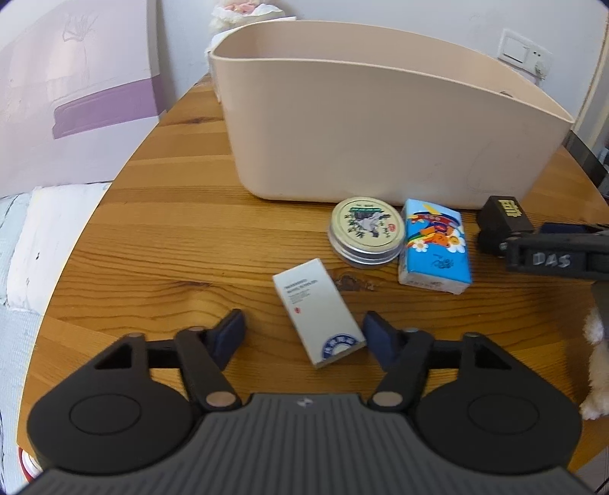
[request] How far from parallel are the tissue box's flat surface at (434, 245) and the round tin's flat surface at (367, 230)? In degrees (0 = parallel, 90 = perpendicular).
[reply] 2 degrees.
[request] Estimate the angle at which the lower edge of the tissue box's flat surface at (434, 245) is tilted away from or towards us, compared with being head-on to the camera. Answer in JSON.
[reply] {"direction": "towards", "degrees": 38}
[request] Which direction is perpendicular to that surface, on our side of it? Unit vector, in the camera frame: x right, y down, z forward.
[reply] [0.03, -0.56, -0.83]
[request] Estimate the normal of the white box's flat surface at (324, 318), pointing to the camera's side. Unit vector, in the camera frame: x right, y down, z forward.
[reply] [-0.02, -0.56, -0.83]
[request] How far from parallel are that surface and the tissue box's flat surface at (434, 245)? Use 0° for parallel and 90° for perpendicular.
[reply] 2 degrees.
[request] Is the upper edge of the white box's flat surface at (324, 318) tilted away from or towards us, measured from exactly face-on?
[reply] Away.
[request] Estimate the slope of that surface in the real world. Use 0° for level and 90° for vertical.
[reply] 4 degrees.
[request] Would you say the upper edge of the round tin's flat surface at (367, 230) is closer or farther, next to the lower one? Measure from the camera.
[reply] Farther.
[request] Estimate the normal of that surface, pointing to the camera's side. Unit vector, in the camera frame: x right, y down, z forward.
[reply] [0.04, -0.59, -0.80]
